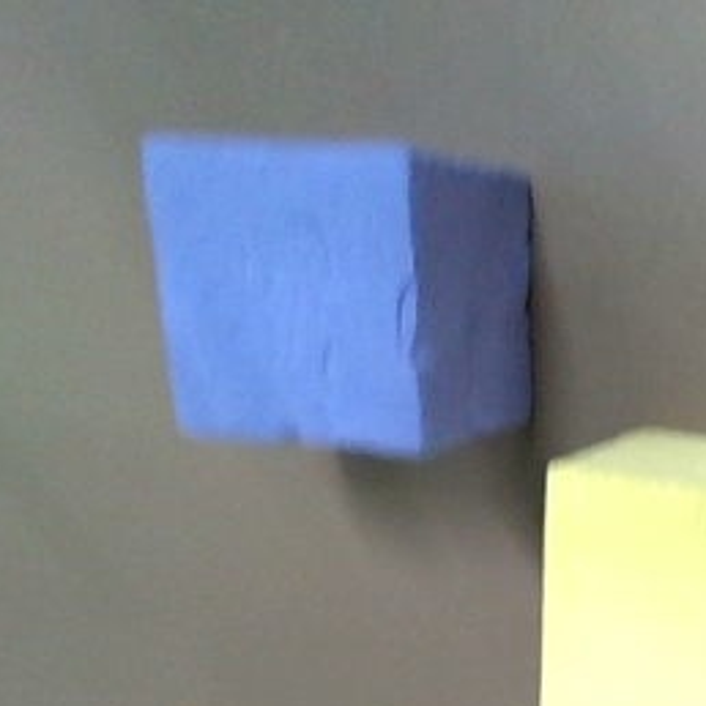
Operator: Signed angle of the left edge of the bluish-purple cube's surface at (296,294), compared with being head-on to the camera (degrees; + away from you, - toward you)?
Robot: 34
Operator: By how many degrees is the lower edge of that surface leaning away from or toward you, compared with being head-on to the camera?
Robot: away from me by 3°
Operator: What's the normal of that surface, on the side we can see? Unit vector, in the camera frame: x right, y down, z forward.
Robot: [-0.52, 0.08, -0.85]
